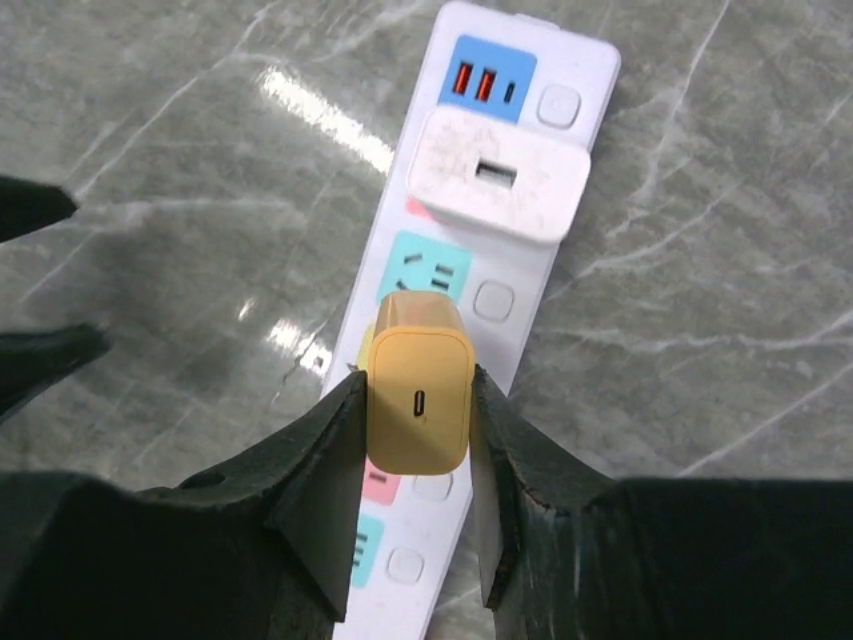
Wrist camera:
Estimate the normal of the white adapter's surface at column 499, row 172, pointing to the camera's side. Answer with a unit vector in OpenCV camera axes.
(-0.14, 0.10, -0.99)
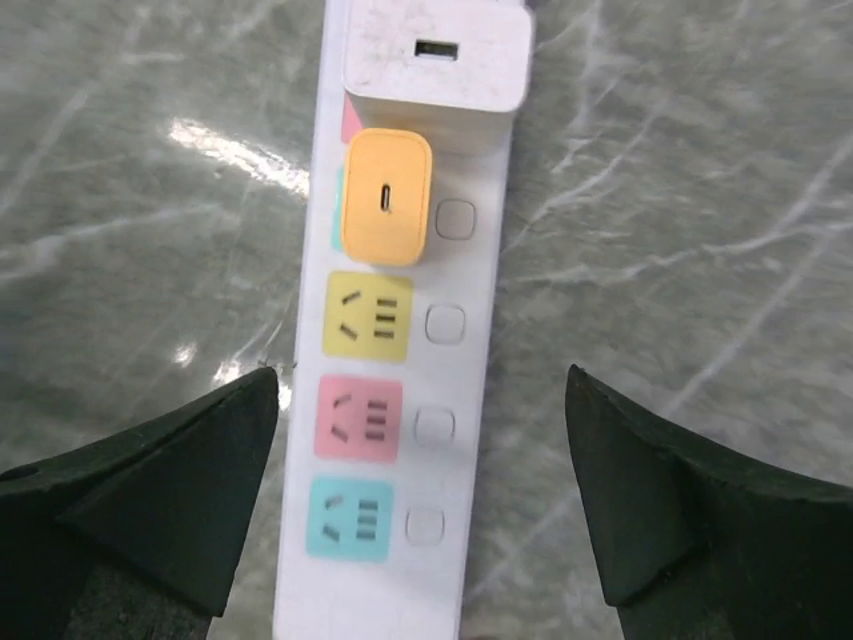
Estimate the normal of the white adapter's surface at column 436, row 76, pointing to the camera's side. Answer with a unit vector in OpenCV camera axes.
(-0.02, 0.08, -1.00)
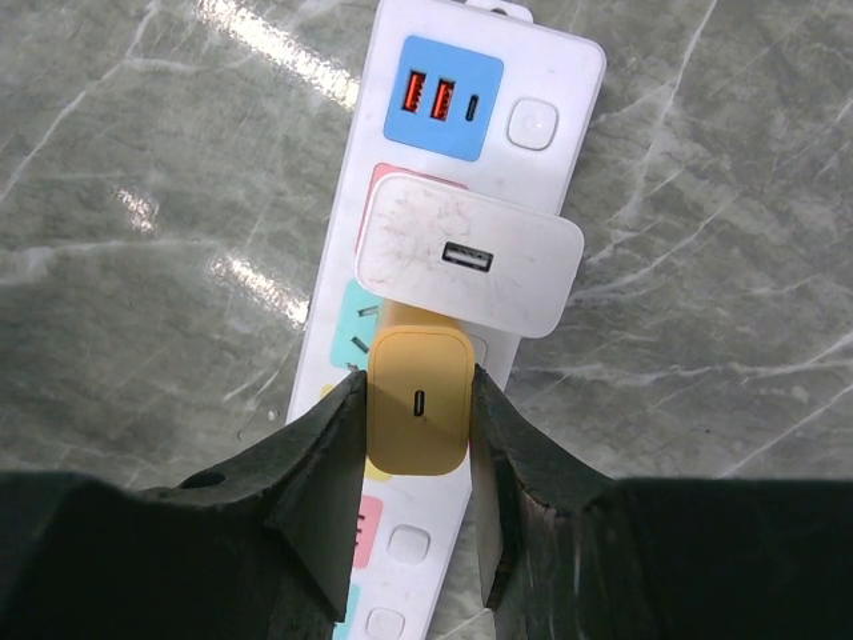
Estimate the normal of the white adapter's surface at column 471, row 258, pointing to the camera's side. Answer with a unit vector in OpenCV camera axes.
(-0.07, 0.24, -0.97)
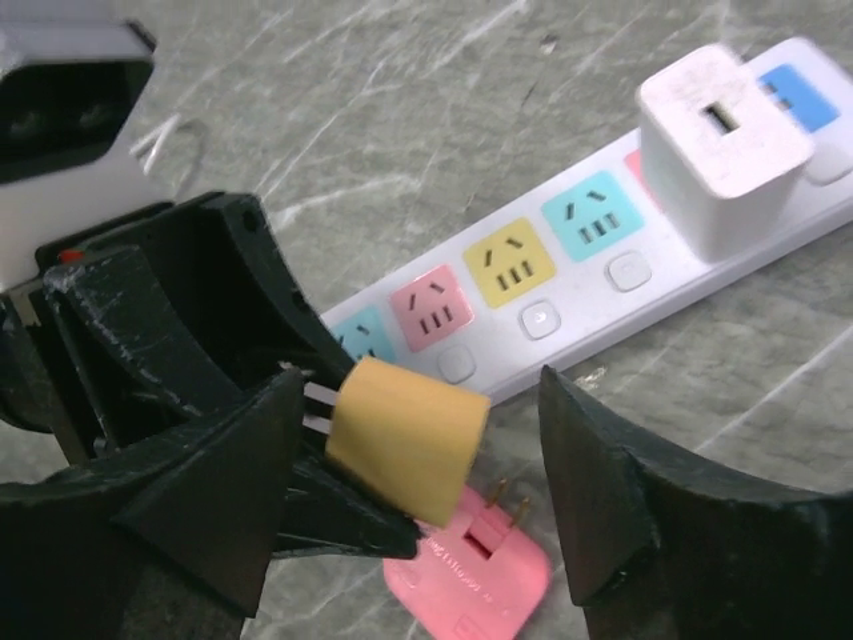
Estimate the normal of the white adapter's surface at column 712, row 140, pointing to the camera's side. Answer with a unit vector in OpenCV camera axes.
(-0.39, -0.26, -0.88)
